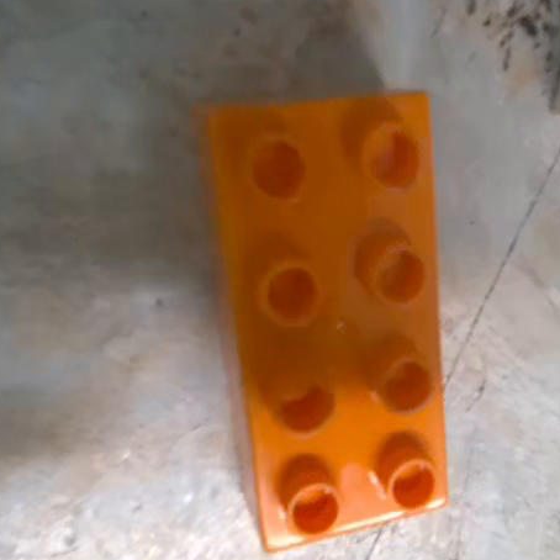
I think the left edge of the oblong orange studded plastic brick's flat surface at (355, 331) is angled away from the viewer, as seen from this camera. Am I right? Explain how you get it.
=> Normal (right, down, forward): (0.21, 0.24, -0.95)
Result: No
